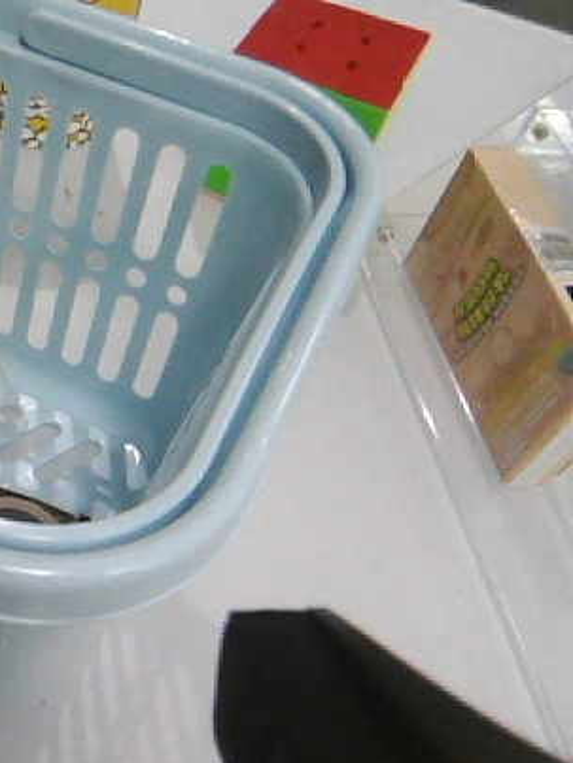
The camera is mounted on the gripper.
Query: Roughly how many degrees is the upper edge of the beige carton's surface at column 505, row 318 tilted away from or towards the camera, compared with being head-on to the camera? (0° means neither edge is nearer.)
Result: away from the camera by 4 degrees
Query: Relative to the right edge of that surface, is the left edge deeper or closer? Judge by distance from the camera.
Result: deeper
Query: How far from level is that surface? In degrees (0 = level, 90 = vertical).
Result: 90 degrees
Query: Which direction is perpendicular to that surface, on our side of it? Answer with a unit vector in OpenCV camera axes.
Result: [-0.92, -0.01, -0.39]
